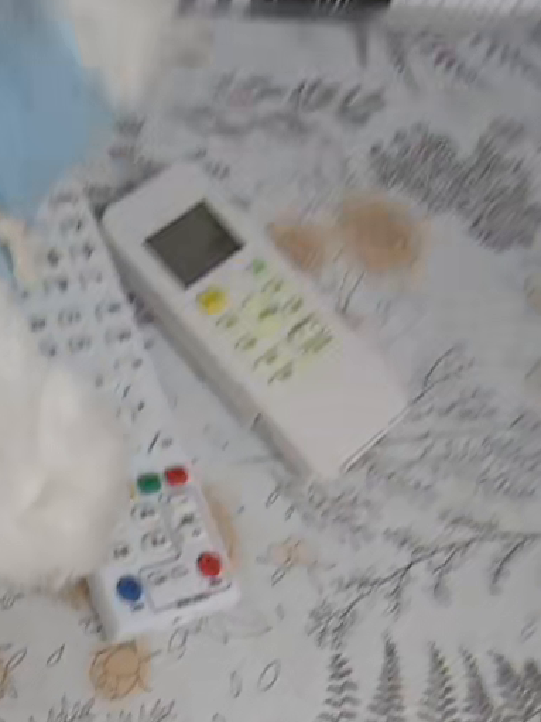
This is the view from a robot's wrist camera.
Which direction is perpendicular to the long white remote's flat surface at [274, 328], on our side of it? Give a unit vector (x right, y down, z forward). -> x=0.37, y=-0.56, z=-0.74
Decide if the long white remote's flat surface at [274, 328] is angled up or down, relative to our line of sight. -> Up.
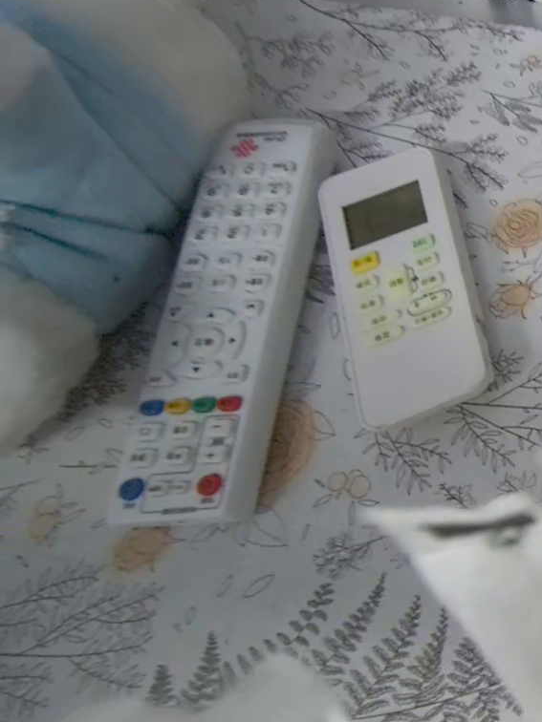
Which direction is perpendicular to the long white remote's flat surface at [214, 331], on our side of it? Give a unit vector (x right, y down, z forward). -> x=-0.64, y=-0.30, z=-0.71
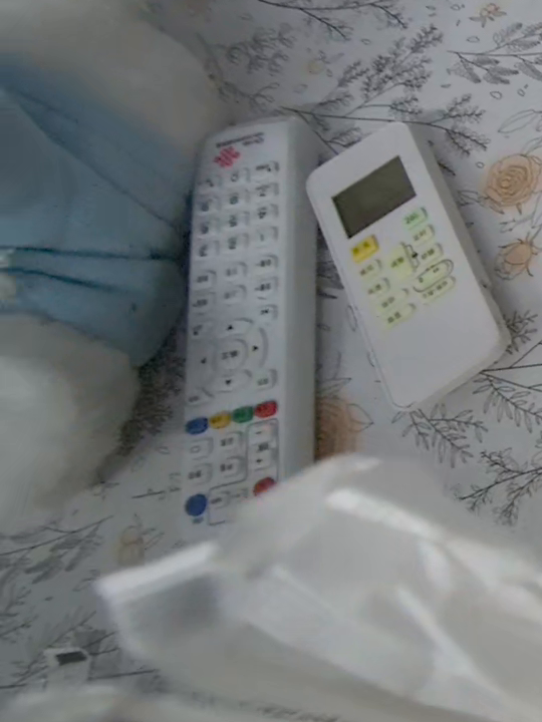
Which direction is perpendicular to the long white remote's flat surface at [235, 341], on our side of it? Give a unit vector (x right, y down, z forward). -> x=-0.72, y=-0.21, z=-0.67
